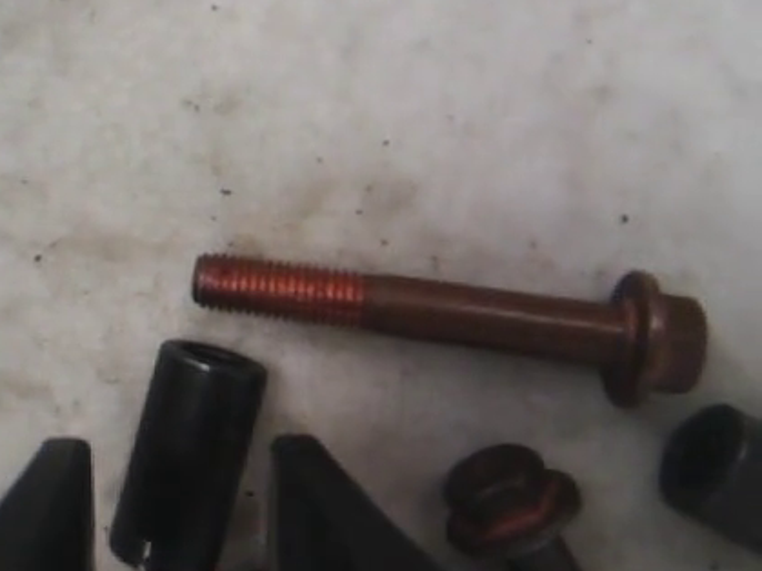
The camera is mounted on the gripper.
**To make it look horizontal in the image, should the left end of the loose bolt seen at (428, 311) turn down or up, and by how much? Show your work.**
Ends: left (192, 276); right (706, 352)
Result: turn it down by 8 degrees

